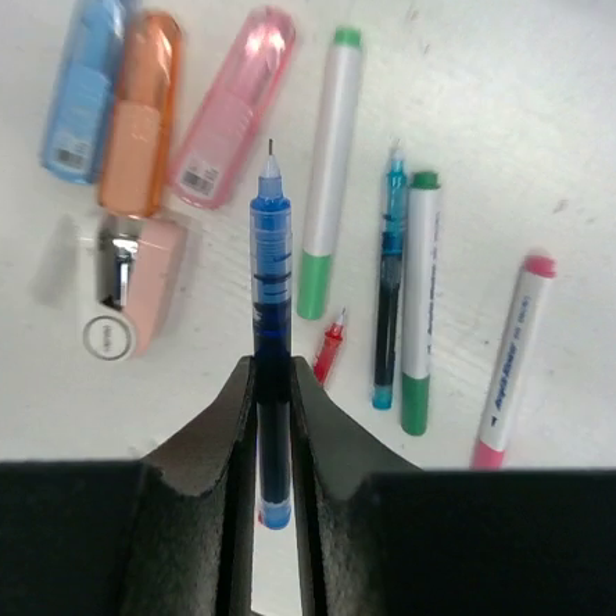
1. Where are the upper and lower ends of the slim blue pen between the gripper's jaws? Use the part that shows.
<268, 140> and <276, 529>
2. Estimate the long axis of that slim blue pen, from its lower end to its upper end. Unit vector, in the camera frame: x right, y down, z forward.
x=0.01, y=-0.90, z=-0.43
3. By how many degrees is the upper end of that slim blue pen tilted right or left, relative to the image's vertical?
1 degree left
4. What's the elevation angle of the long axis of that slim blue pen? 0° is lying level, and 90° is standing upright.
8 degrees
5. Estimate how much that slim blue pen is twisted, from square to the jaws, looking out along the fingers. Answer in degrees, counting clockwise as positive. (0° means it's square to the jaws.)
-1
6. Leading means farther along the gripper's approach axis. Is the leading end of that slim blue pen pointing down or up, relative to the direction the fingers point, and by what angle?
63 degrees up
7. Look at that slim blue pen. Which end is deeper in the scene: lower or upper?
lower
